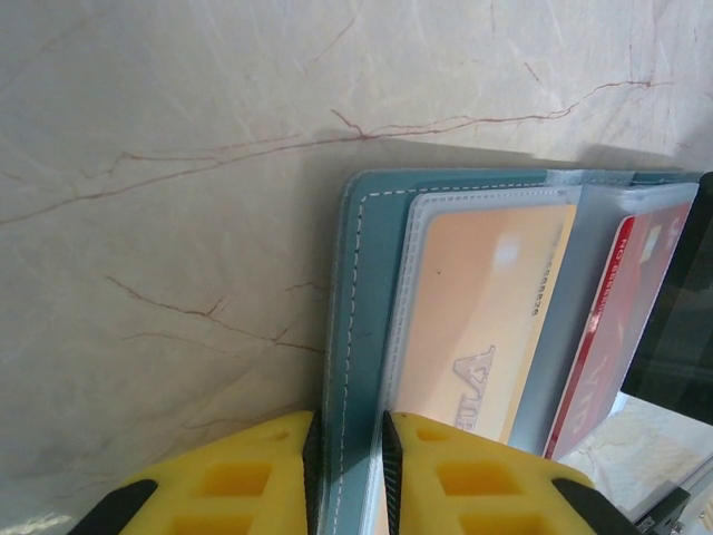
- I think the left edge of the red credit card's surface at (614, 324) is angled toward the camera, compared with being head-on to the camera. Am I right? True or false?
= true
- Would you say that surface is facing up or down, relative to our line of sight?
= down
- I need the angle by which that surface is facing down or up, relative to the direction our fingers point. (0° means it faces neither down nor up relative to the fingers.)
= up by 1 degree
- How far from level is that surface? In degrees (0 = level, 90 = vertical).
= 4 degrees
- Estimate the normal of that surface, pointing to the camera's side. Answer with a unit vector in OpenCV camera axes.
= x=0.61, y=0.33, z=-0.72
